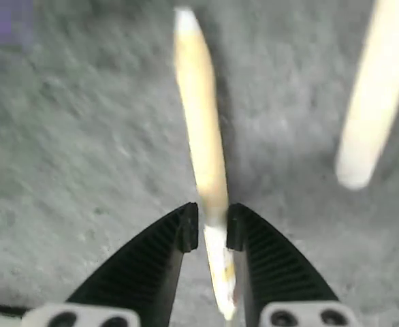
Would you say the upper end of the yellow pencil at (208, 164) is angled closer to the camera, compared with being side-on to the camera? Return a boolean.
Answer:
True
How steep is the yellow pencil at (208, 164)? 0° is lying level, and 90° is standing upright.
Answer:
3°
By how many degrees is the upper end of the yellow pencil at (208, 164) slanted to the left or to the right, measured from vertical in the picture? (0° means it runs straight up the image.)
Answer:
Left by 8°
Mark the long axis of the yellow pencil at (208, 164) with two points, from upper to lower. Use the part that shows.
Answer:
(185, 6) and (230, 321)
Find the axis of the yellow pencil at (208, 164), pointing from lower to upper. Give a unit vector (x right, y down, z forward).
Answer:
(-0.14, -0.87, -0.48)
